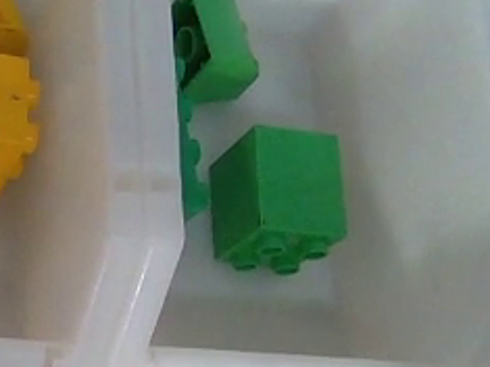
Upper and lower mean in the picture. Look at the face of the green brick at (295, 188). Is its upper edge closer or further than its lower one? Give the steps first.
Normal (right, down, forward): [0.50, -0.40, -0.77]
Result: Further

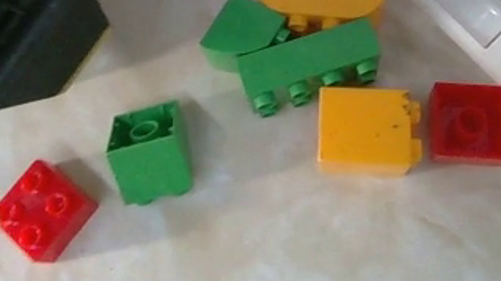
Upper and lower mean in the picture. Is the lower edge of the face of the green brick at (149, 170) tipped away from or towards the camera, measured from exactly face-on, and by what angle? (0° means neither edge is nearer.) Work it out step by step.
Normal (right, down, forward): [0.10, 0.52, -0.85]
Result: Away by 34°

